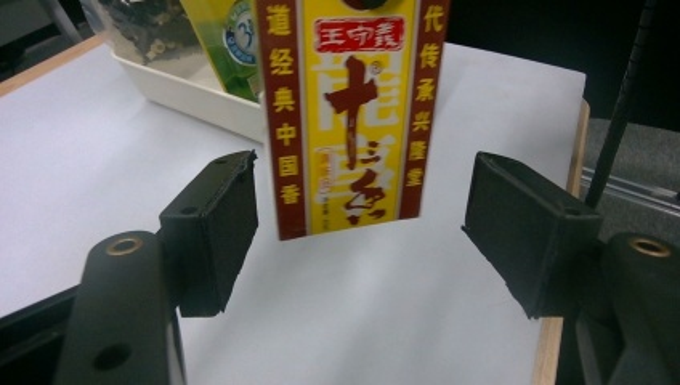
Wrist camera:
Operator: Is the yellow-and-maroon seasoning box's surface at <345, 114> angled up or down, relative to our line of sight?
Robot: down
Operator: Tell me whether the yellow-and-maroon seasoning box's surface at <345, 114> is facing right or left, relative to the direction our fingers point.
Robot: right
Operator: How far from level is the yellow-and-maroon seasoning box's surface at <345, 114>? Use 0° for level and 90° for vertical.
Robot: 70 deg
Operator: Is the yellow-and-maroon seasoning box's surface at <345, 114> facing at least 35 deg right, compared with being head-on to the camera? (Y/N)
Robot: N
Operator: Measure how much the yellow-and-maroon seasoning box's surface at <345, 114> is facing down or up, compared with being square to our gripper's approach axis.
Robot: down by 12 deg
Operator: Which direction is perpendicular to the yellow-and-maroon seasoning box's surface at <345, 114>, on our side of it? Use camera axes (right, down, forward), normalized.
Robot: [0.22, 0.49, -0.85]
